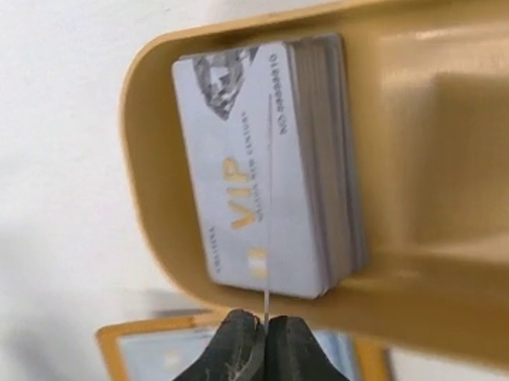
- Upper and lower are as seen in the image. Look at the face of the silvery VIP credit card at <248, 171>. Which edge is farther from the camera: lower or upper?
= The lower edge.
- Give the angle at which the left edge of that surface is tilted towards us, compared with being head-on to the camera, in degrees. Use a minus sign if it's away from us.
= -43
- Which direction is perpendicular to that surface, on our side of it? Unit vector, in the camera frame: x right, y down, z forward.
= x=-0.65, y=0.24, z=-0.72
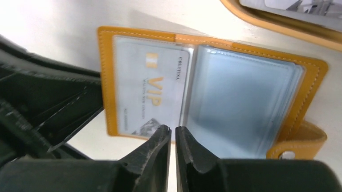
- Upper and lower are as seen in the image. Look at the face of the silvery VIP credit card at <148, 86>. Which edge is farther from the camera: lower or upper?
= The lower edge.
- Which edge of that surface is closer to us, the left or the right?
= The right edge.
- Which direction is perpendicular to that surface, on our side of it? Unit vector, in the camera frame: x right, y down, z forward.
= x=-0.21, y=0.44, z=-0.87
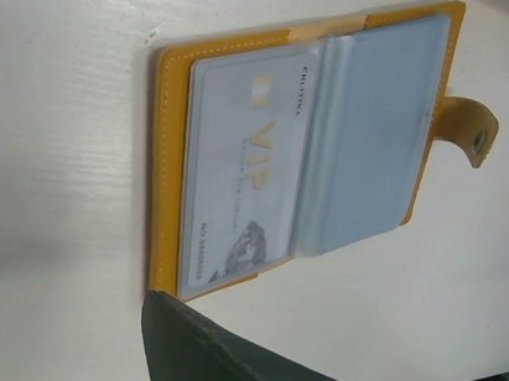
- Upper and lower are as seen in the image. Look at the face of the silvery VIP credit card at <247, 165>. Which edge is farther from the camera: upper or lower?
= The lower edge.
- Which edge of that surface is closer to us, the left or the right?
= The left edge.
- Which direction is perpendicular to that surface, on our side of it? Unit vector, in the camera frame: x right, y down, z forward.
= x=0.71, y=0.31, z=-0.63
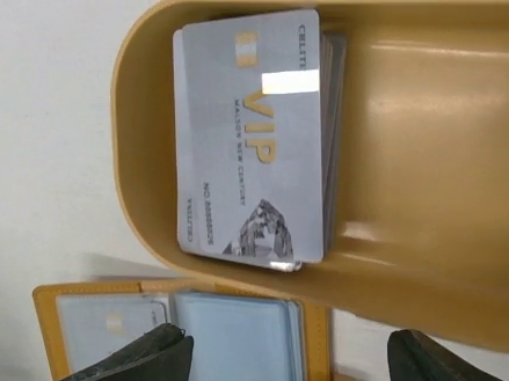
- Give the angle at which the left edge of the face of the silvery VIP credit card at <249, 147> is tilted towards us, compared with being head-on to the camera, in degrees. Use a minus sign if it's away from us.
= -29
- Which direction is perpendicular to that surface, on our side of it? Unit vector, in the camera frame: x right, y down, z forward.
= x=-0.48, y=0.15, z=-0.86
